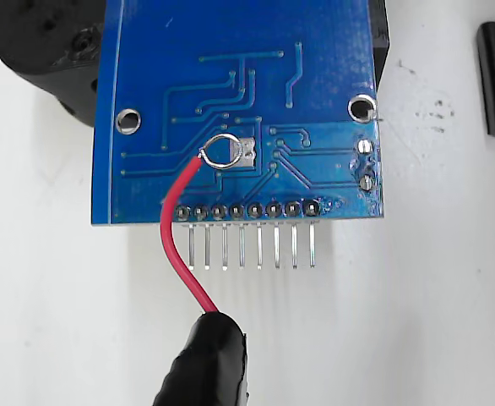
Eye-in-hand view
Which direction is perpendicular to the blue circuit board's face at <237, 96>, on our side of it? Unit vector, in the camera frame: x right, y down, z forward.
x=-0.10, y=-0.13, z=-0.99
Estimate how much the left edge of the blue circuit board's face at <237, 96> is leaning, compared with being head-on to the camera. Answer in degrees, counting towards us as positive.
-7
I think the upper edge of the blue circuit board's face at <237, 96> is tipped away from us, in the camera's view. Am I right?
yes
